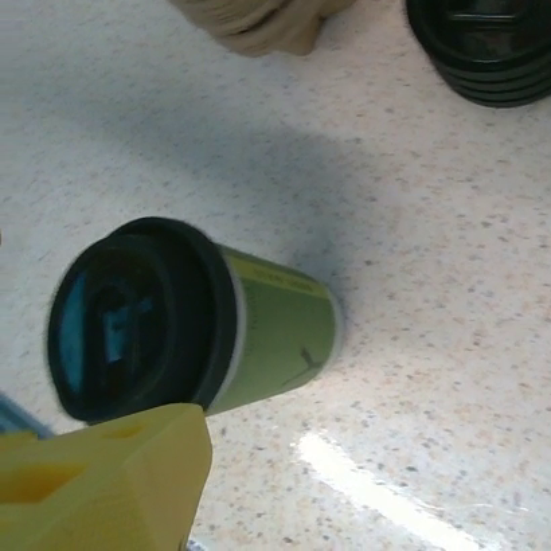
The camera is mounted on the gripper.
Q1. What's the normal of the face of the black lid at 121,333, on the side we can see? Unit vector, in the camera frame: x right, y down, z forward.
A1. [-0.58, -0.13, -0.80]

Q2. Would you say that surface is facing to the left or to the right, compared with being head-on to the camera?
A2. To the left.

